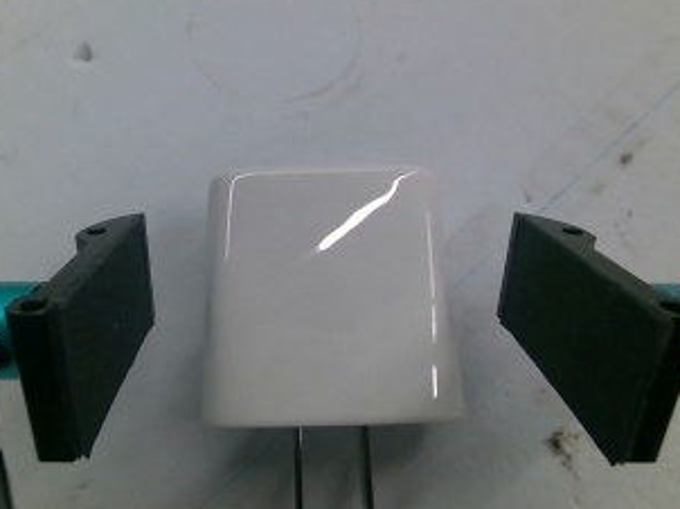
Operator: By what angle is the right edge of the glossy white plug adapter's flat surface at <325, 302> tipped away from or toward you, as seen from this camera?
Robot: 5° away from me
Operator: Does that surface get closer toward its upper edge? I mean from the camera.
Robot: nope
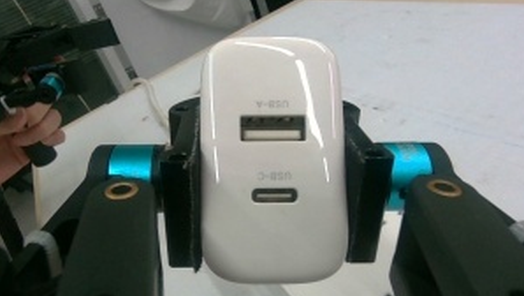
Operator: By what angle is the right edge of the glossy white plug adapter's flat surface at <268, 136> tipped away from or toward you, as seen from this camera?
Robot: 3° away from me
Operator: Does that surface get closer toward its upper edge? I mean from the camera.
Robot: nope
